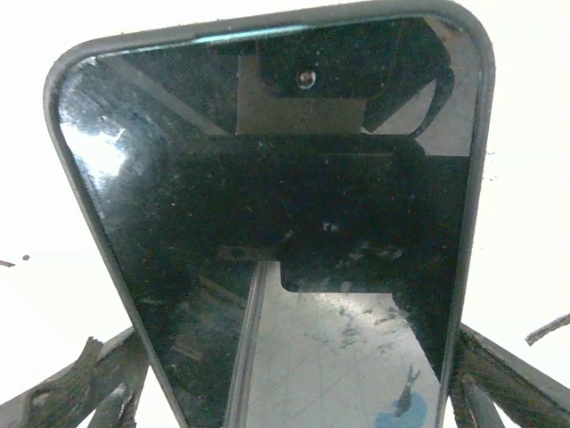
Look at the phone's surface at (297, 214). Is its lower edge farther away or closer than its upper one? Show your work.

Normal (right, down, forward): [-0.05, 0.42, -0.91]
Result: farther away

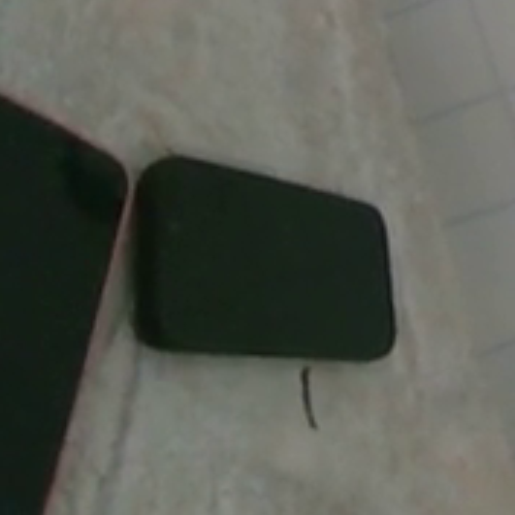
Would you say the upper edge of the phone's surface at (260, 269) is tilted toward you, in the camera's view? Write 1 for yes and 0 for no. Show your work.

Normal (right, down, forward): [0.77, -0.22, -0.60]
Result: 0

